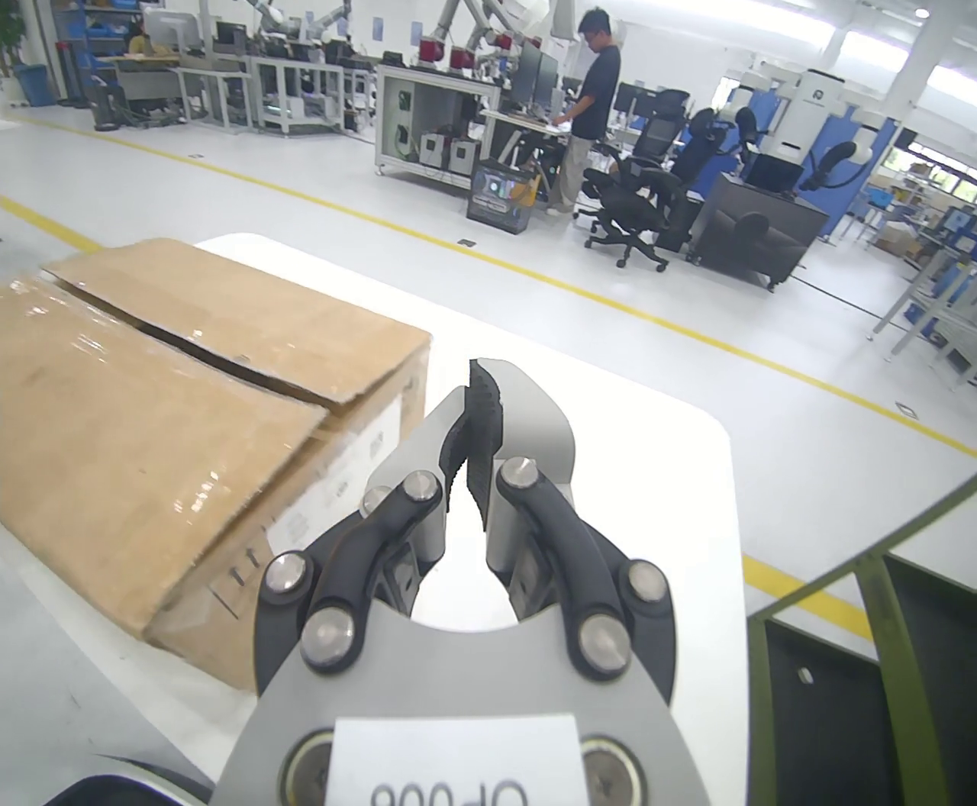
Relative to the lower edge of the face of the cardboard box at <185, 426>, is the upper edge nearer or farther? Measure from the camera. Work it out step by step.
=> Normal (right, down, forward): [0.19, -0.70, -0.69]
Result: farther
